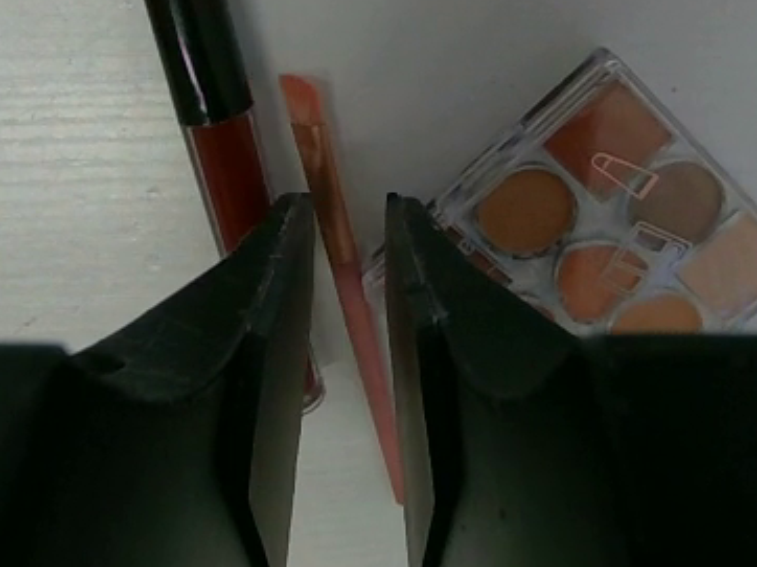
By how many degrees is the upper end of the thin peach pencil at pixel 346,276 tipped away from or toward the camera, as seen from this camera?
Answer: 34 degrees toward the camera.
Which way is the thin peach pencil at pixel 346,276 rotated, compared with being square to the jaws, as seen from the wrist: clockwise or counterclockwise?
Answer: Counterclockwise.
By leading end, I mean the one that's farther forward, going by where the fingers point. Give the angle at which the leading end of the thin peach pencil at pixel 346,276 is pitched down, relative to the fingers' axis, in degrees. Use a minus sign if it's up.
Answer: -61
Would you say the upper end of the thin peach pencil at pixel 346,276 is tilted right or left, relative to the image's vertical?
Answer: Left.
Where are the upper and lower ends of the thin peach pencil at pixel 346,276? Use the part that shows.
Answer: 296,71 and 402,501
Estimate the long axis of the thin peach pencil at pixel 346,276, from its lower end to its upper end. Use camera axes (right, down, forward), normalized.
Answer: (-0.19, -0.82, -0.54)
